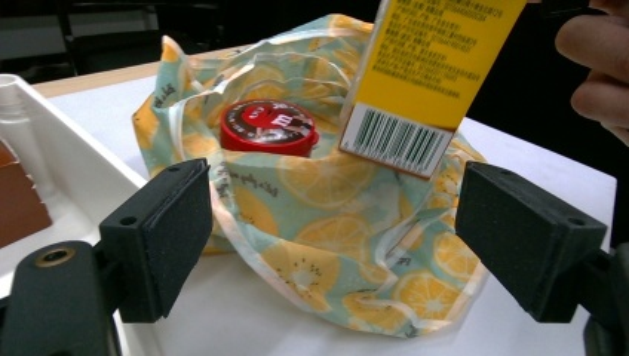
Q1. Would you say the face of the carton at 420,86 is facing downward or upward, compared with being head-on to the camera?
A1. down

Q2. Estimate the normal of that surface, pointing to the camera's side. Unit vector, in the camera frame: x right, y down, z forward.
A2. [-0.13, 0.41, -0.90]

